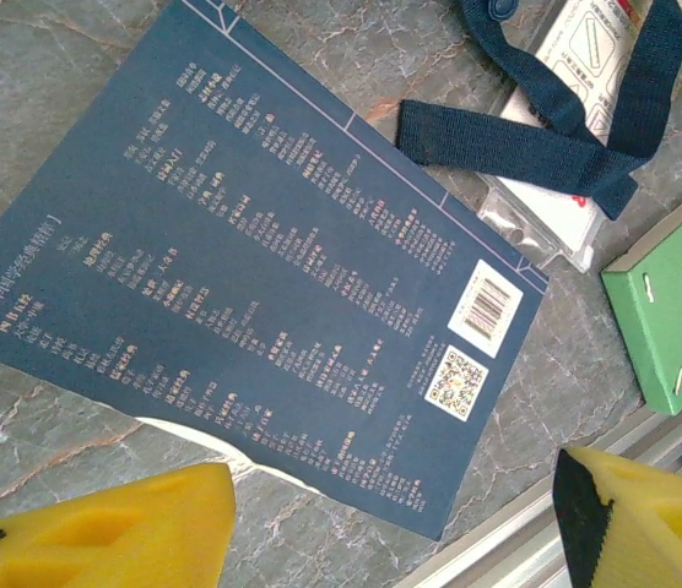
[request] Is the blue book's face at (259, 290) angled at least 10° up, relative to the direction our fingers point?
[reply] Yes.
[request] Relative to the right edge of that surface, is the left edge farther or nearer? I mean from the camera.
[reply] Nearer.
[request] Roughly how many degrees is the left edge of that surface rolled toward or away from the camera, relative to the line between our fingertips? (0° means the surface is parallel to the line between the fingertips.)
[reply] Toward the camera by 31°.
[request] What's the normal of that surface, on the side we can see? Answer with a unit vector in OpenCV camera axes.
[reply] (0.41, 0.01, -0.91)
